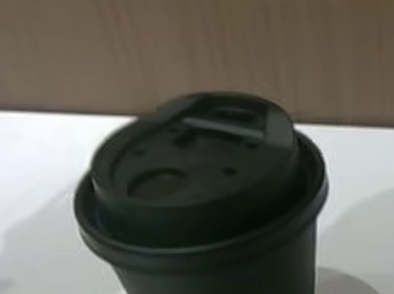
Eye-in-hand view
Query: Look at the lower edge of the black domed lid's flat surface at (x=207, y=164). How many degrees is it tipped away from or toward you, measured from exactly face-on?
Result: Toward me by 59°
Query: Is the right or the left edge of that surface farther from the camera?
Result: The left edge
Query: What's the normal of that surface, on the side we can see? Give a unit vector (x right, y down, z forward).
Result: x=-0.19, y=-0.86, z=-0.47
